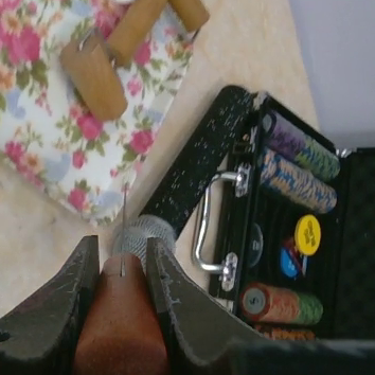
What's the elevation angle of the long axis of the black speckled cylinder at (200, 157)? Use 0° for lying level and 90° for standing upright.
2 degrees
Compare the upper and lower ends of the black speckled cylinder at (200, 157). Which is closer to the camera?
lower
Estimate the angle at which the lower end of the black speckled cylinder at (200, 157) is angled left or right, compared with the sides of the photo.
32 degrees left
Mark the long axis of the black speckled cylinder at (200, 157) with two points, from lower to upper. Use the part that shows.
(158, 224) and (243, 88)
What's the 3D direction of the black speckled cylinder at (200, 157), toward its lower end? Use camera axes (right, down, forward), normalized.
(-0.43, 0.71, -0.56)
